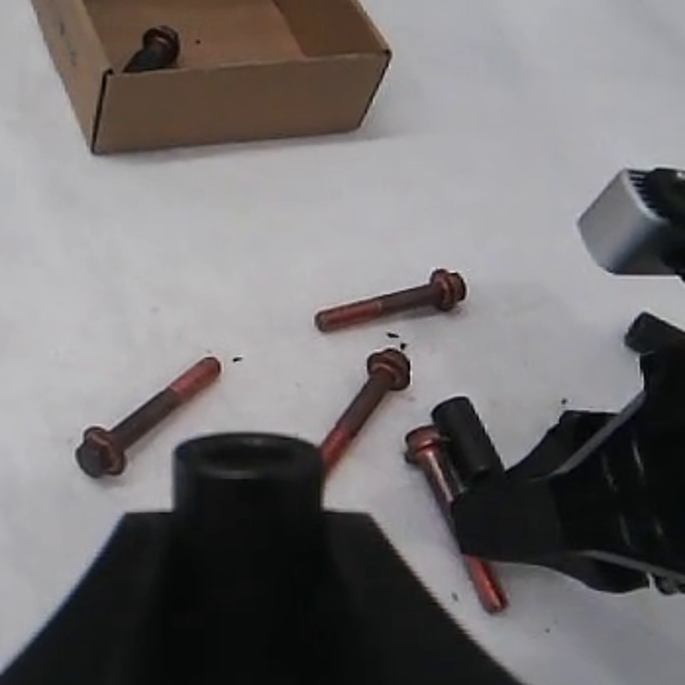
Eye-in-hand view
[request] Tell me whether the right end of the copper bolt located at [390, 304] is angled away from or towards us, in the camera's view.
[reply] Away from us.
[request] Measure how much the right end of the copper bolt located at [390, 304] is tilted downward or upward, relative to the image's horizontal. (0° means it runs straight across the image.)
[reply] 14° upward.
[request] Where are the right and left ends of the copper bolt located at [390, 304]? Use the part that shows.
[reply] [466, 285] and [316, 323]
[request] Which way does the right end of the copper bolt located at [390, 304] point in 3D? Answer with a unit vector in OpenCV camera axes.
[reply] [0.85, -0.23, 0.47]
